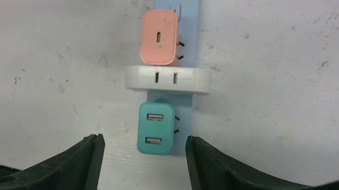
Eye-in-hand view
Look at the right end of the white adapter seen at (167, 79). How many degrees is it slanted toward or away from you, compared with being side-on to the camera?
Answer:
6° toward me
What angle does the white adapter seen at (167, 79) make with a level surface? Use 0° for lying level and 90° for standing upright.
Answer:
1°
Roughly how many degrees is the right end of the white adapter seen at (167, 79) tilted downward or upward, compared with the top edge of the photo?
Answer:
3° downward
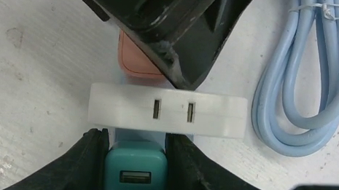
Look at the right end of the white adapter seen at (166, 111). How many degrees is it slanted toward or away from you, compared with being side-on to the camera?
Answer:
6° away from me
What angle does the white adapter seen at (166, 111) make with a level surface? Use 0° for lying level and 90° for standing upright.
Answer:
9°
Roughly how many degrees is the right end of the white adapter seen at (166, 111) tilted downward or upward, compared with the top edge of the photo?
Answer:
8° downward
